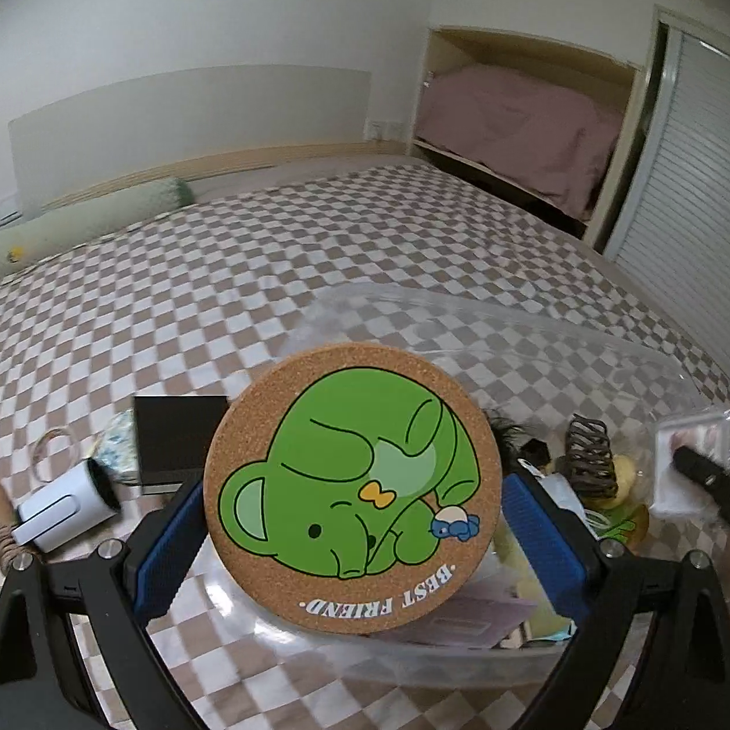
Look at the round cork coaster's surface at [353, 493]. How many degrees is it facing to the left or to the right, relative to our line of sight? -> 8° right
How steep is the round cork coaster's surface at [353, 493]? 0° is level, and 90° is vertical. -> 34°
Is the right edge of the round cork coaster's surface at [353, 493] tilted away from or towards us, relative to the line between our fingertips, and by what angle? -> 8° away
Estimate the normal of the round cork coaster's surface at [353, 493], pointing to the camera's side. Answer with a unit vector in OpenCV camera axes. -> x=0.17, y=-0.16, z=-0.97
